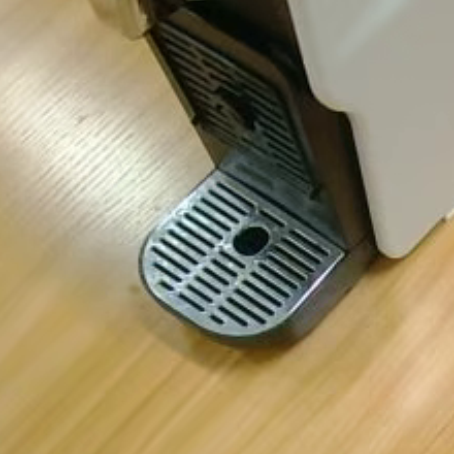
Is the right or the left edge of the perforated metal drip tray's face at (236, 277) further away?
The left edge

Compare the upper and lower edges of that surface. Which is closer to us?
The lower edge

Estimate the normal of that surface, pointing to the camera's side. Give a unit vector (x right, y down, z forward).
x=-0.28, y=-0.61, z=-0.74

